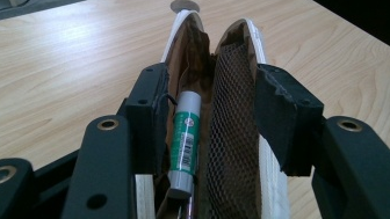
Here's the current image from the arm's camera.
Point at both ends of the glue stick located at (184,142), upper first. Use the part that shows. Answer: (189,91) and (179,198)
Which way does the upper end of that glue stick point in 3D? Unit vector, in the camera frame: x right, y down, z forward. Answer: (0.06, -0.82, 0.56)
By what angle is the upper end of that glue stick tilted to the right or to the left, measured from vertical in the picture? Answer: 5 deg to the right
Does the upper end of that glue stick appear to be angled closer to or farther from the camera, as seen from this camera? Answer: farther from the camera
